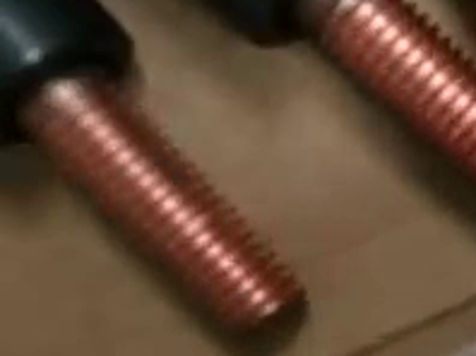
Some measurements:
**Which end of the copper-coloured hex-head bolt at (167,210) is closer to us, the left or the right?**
Right

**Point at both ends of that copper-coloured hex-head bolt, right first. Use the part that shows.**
(283,320) and (39,88)

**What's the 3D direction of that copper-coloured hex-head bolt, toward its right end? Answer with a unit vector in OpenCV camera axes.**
(0.67, 0.72, -0.20)

